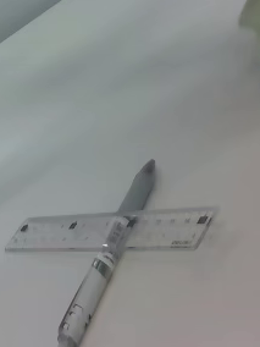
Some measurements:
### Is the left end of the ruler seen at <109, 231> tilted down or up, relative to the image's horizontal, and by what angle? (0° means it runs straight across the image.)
down by 3 degrees

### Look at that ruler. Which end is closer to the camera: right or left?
the right end

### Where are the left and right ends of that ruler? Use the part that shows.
<5, 236> and <219, 226>

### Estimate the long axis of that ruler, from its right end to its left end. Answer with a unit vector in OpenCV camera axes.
[-0.77, 0.10, 0.62]

